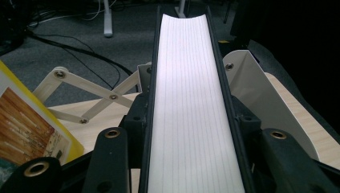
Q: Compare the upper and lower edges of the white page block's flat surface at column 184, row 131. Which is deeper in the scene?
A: The upper edge.
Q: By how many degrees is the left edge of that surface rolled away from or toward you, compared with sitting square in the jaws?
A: Away from me by 1°.
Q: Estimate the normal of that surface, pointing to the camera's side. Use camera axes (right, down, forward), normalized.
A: [-0.01, -0.56, -0.83]
